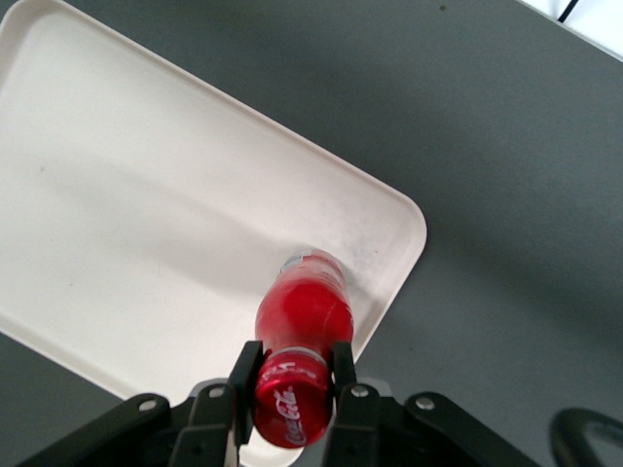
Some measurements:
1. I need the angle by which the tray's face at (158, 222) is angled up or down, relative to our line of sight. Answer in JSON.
{"direction": "down", "degrees": 3}
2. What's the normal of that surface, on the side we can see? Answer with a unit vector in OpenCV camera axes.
x=-0.03, y=0.07, z=-1.00
